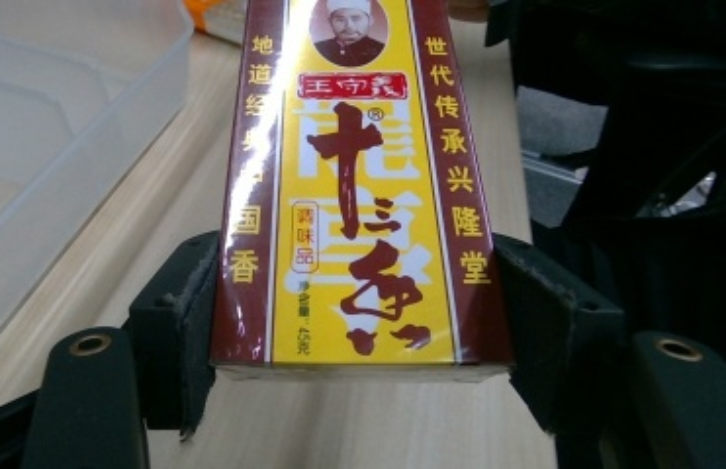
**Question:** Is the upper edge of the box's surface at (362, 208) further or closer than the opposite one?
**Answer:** Further

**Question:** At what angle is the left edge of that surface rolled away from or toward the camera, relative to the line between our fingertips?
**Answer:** 0 degrees

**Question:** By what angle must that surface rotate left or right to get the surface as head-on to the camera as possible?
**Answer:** Turn it 7 degrees left

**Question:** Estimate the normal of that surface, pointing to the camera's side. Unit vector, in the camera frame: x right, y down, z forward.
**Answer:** (0.10, -0.42, -0.90)

